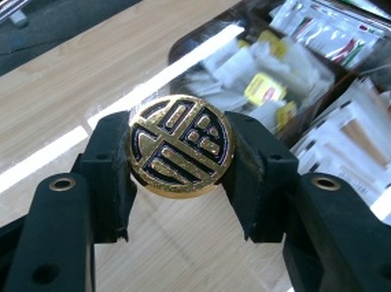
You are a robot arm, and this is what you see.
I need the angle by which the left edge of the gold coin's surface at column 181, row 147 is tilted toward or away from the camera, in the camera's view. toward by 4 degrees
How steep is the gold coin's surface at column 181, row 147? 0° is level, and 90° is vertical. 9 degrees
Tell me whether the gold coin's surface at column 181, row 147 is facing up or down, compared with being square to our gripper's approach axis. up
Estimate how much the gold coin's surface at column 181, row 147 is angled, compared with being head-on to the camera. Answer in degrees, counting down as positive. -24
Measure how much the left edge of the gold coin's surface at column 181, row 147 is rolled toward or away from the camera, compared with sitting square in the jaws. away by 1 degree
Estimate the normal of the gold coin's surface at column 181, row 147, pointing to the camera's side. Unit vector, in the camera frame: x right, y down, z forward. x=0.11, y=-0.41, z=-0.91
